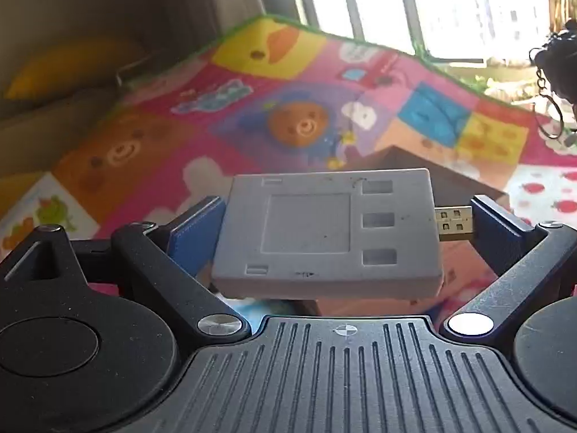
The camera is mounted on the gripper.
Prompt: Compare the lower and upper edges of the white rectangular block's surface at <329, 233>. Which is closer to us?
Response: lower

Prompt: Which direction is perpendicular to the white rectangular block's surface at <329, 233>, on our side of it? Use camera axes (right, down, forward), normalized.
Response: (-0.14, -0.56, -0.82)

